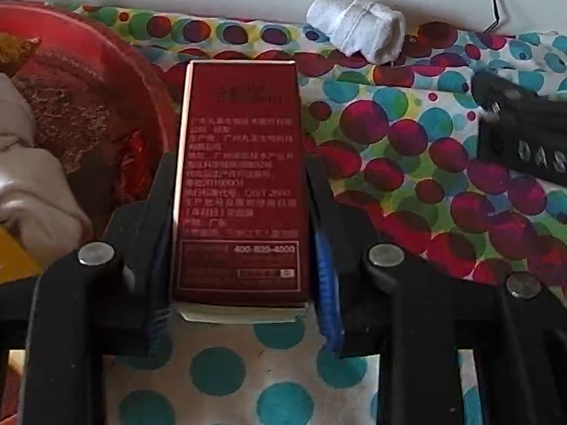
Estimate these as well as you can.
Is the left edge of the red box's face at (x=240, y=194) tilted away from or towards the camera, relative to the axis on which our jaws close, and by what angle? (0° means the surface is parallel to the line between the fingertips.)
Away from the camera by 1 degree
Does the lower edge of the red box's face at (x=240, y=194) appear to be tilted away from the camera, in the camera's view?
No
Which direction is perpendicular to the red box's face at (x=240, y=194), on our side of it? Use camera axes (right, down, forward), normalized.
x=0.07, y=-0.36, z=-0.93
